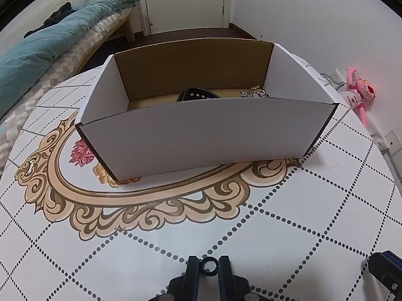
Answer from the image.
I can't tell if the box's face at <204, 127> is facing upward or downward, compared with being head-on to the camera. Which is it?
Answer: downward
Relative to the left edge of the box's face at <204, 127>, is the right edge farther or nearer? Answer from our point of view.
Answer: farther
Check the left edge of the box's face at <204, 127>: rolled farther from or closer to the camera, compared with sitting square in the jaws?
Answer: closer to the camera
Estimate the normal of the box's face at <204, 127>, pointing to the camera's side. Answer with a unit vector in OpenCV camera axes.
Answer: [0.15, 0.78, -0.61]
